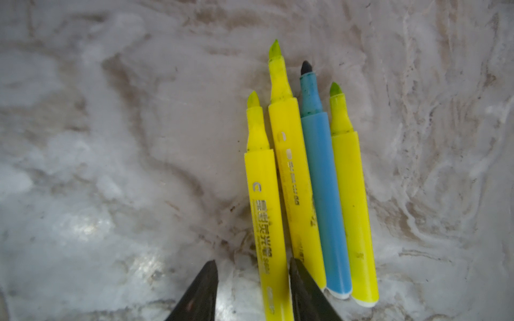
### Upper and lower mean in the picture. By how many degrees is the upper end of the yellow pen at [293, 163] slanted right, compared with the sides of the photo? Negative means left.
-9

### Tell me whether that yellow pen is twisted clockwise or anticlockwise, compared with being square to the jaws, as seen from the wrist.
Anticlockwise.

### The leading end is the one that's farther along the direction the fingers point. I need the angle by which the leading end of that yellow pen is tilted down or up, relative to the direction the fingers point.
69 degrees up.

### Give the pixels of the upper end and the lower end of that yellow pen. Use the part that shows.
[273, 41] and [312, 289]

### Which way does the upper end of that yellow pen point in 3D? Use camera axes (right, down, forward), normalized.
(-0.18, -0.98, -0.06)

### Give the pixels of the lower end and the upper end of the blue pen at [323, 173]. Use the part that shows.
[342, 299] and [304, 61]

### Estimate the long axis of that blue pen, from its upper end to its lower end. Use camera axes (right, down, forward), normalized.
(0.21, 0.98, 0.07)

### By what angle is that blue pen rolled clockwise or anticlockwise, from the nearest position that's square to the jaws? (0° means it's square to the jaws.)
13 degrees anticlockwise.

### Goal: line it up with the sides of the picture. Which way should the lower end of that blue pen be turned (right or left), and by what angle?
Turn it 9 degrees left.

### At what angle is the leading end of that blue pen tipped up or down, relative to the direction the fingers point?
70 degrees up.

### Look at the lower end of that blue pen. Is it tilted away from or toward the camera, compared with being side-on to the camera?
Away from the camera.

